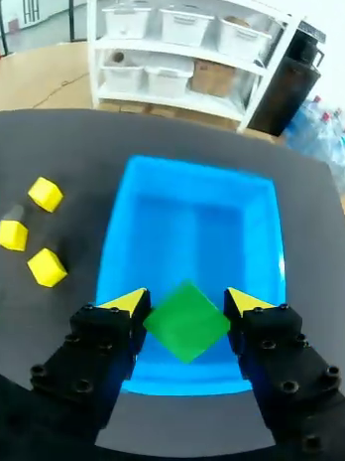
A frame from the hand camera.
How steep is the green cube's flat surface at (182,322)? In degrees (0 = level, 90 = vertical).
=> 9°
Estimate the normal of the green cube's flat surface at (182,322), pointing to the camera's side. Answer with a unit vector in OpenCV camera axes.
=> x=-0.03, y=-0.30, z=-0.95
